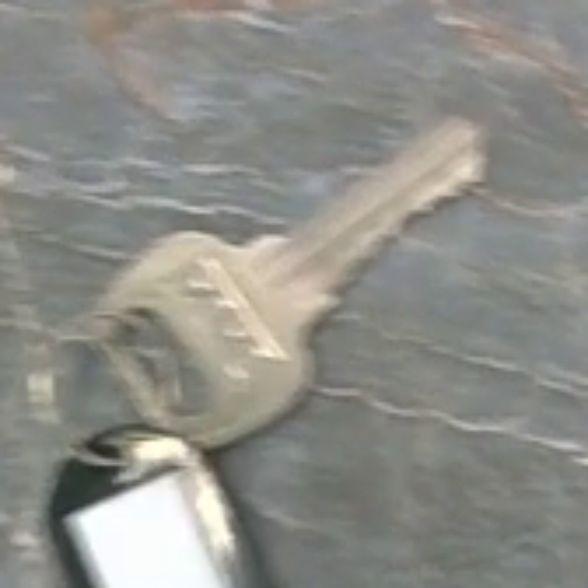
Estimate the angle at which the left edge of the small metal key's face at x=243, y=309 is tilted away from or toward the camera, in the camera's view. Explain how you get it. Normal (right, down, forward): (0.08, -0.37, -0.93)
Result: toward the camera by 3 degrees
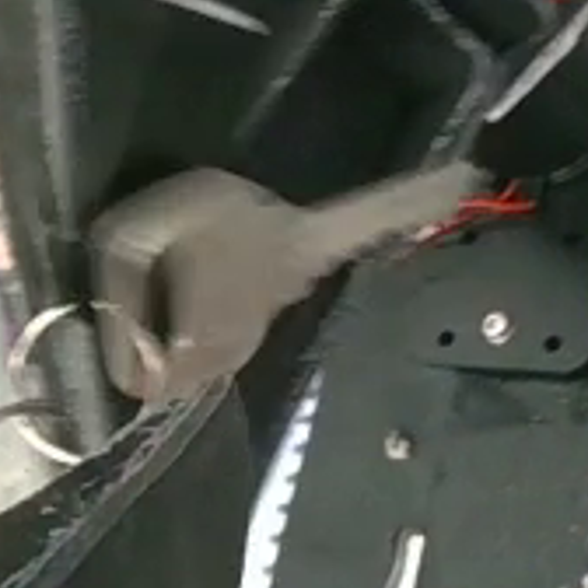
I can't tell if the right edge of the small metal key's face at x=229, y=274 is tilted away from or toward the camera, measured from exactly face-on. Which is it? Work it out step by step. Normal (right, down, forward): (0.56, -0.02, -0.83)
Result: away from the camera
